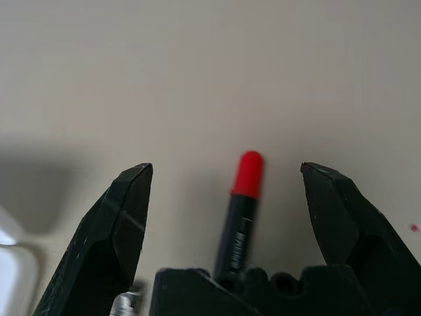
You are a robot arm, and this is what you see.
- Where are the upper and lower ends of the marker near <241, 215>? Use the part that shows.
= <255, 151> and <225, 284>
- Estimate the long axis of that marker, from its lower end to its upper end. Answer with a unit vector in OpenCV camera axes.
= [0.25, -0.91, 0.34]
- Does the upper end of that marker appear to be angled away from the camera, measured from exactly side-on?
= yes
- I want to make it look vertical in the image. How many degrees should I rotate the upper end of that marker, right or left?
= turn it left by 13°
